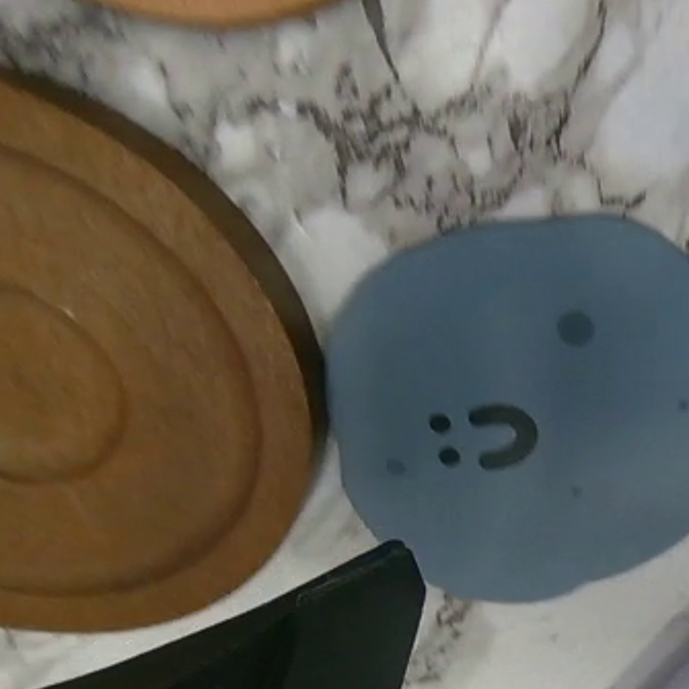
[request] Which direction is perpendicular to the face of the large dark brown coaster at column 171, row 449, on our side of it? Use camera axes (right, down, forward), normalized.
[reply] x=-0.34, y=0.34, z=-0.88
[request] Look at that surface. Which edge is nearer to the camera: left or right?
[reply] The right edge
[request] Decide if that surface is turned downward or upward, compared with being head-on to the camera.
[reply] Downward
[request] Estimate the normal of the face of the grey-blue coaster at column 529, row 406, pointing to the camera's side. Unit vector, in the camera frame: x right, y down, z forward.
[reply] x=-0.27, y=0.36, z=-0.89
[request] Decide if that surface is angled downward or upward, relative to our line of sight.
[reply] Downward
